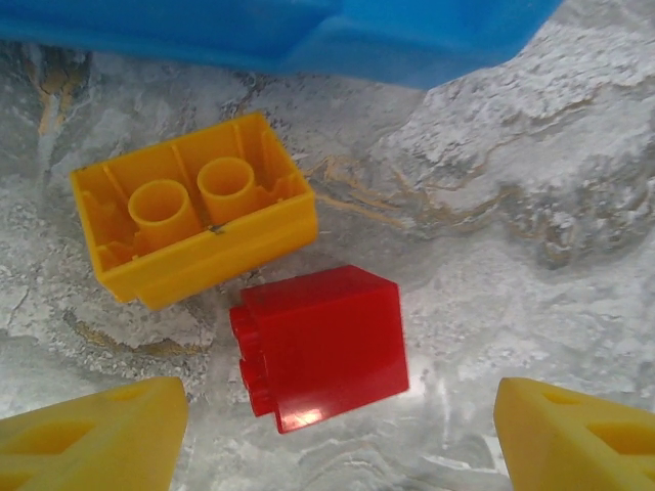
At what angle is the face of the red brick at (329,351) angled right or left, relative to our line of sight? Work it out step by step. Normal (right, down, forward): [0.32, 0.12, -0.94]
Result: Right by 21 degrees
